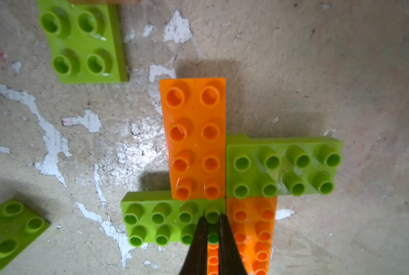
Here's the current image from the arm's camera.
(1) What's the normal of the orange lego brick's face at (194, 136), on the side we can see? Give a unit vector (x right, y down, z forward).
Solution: [0.01, 0.32, -0.95]
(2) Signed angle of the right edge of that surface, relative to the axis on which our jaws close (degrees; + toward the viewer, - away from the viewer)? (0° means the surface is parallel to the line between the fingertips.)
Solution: -3
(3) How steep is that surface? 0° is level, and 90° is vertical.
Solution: 2°
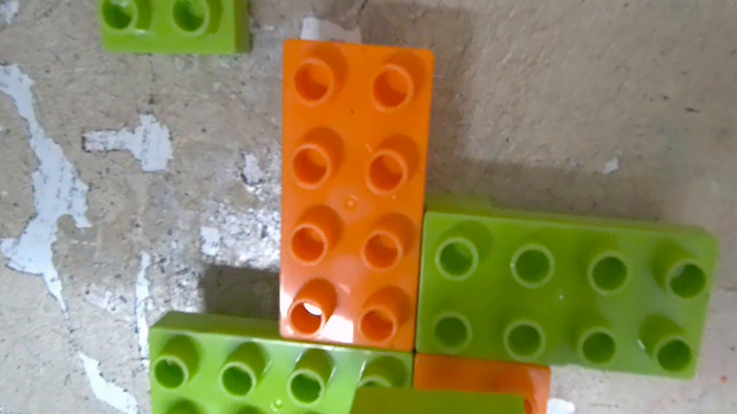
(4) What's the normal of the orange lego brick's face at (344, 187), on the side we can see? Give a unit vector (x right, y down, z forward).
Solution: [-0.14, 0.24, -0.96]
